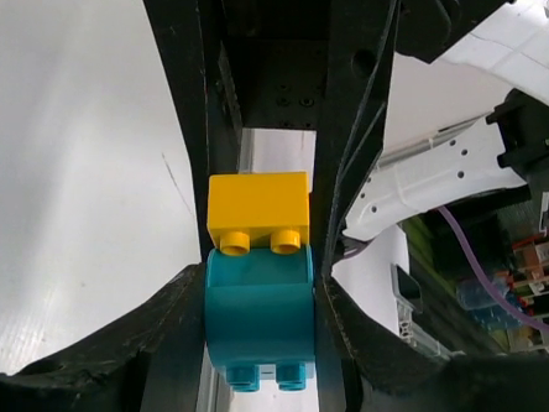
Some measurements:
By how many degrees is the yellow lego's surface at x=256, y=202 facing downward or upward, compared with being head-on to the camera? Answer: 29° up.
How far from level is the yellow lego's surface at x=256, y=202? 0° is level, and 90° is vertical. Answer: 55°.
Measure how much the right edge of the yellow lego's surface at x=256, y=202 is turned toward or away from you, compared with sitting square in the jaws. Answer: 1° toward.
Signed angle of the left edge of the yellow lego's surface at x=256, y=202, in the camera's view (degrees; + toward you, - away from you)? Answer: -4
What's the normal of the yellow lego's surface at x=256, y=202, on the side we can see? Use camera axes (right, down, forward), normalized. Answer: [-0.03, -0.47, -0.88]
